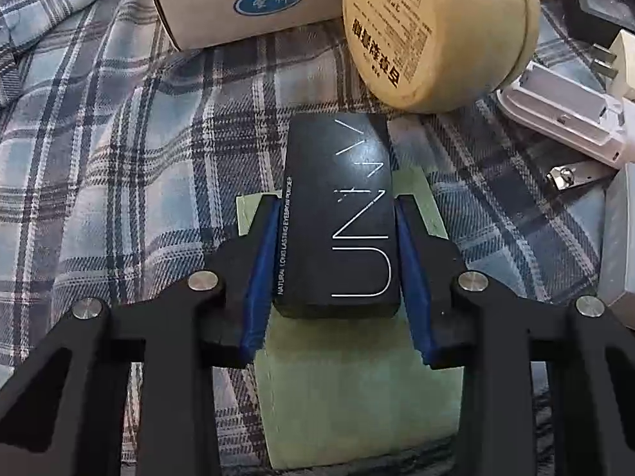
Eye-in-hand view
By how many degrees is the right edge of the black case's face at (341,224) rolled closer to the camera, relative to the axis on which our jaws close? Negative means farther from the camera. 2
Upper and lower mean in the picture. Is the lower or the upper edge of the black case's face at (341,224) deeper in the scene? The upper edge
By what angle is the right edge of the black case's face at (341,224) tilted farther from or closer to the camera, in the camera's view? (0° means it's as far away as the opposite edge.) Closer to the camera by 1°
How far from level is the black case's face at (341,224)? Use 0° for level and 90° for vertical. 4°
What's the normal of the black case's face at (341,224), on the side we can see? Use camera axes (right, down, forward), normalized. [-0.07, -0.35, -0.93]
